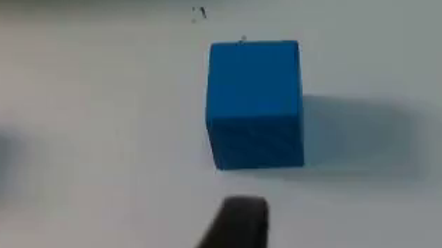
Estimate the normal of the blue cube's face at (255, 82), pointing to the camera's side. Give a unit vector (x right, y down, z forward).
(-0.15, -0.58, -0.80)
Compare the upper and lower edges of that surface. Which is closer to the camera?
The lower edge
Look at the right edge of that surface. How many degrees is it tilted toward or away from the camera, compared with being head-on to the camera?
9° toward the camera
